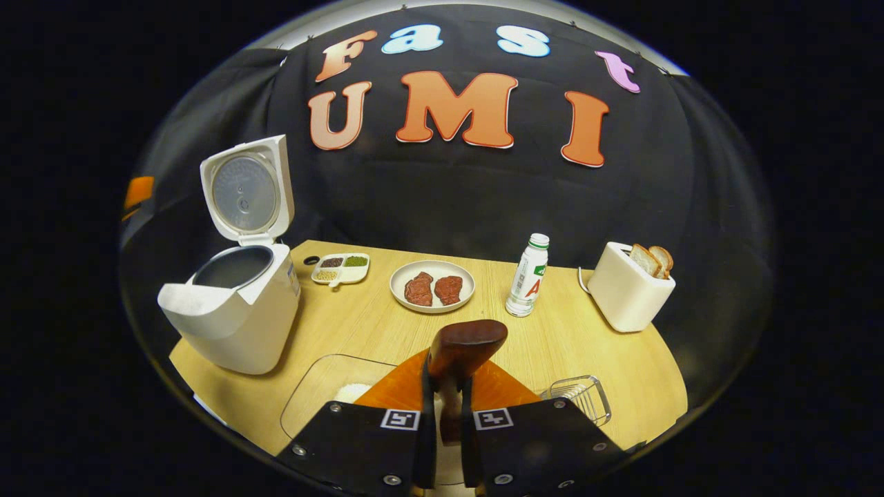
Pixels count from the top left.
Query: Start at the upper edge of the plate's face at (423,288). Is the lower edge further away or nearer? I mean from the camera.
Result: nearer
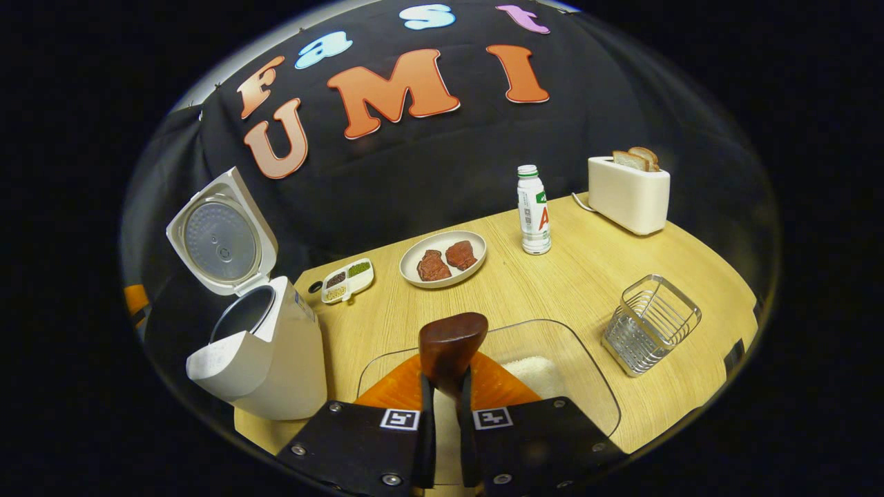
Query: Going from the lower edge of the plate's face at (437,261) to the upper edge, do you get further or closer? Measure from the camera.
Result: further
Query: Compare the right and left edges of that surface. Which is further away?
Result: the left edge
